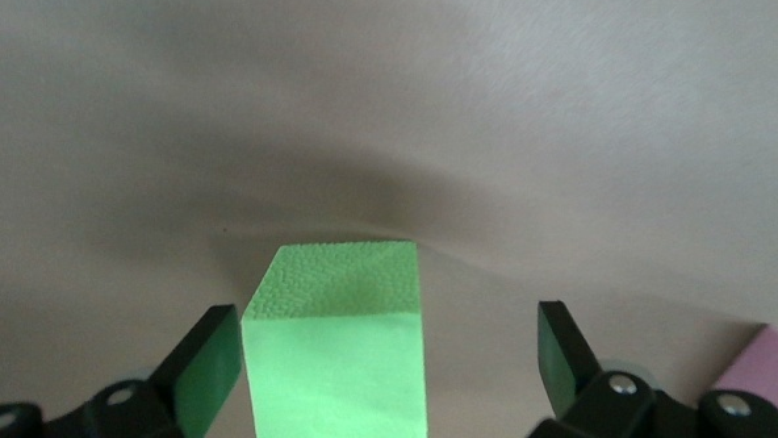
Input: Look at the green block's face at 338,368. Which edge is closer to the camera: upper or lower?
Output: The upper edge
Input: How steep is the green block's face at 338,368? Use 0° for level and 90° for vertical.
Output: 2 deg
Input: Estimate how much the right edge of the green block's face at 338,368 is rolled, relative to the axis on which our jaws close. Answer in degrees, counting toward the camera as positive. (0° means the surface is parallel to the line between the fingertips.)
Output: 0
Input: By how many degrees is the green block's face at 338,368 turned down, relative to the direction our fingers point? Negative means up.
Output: 3
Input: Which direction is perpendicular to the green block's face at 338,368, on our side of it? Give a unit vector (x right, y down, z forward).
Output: (-0.06, 0.35, -0.93)
